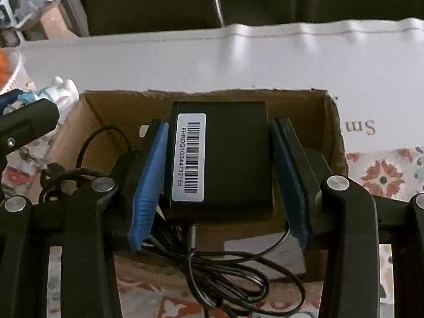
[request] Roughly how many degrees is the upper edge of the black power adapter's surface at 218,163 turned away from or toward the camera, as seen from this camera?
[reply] Away by 15°.
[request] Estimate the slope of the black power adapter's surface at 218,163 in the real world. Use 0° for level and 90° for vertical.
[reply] 19°.
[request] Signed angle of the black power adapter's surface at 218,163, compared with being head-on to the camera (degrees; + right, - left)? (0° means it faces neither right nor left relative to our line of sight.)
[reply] -2
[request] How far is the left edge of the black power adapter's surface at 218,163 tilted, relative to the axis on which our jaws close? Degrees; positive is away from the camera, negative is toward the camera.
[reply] 2
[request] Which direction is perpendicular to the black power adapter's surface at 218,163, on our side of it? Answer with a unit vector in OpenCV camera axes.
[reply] [-0.05, -0.28, -0.96]
